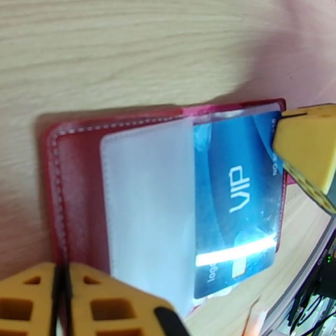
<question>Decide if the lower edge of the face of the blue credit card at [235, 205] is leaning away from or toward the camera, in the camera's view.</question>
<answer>away</answer>
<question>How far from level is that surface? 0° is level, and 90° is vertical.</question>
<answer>14°</answer>
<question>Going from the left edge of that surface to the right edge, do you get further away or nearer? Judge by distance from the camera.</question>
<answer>further away</answer>
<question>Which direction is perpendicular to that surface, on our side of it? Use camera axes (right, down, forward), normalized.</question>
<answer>x=0.49, y=0.15, z=-0.86</answer>
